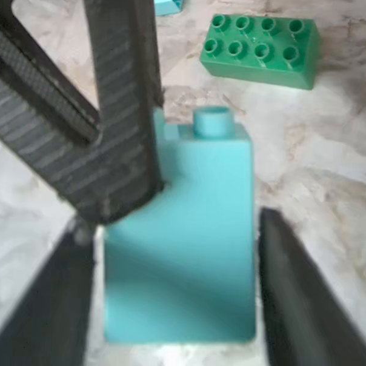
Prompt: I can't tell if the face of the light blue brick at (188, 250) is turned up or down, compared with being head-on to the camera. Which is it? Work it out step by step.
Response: Normal (right, down, forward): (0.00, 0.39, -0.92)
Result: down

